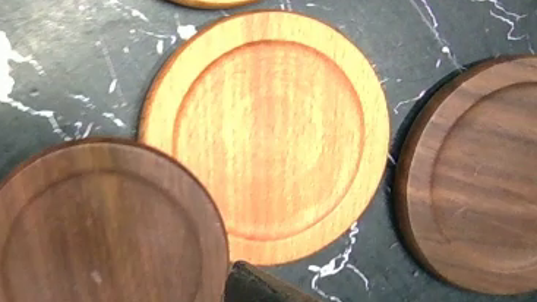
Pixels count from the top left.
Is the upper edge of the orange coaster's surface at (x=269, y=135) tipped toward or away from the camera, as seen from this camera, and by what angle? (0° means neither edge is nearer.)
Toward by 3 degrees

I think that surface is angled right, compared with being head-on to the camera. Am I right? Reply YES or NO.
YES

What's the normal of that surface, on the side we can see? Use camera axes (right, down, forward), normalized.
[0.40, 0.07, -0.92]

